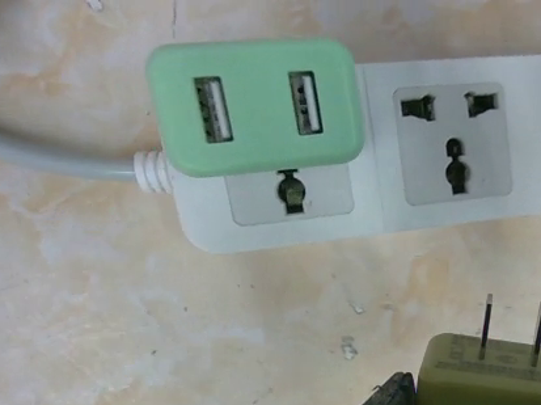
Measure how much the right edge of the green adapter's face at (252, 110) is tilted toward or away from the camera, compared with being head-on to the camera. toward by 7 degrees
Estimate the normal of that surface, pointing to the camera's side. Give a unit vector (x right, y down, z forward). [-0.10, 0.08, -0.99]
